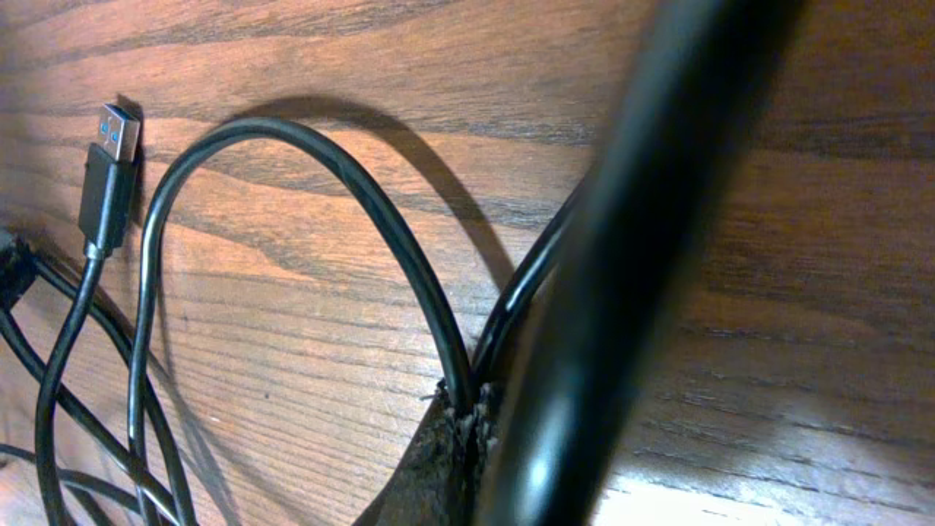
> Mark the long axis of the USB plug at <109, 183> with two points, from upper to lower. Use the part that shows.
<119, 107> and <100, 258>
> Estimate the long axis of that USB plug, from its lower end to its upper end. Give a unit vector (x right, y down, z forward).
(0.39, -0.84, -0.36)
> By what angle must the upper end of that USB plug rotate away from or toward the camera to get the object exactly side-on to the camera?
turn it away from the camera by 25 degrees
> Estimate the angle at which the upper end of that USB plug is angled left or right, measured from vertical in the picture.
right by 7 degrees
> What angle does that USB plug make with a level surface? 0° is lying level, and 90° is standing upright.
7 degrees
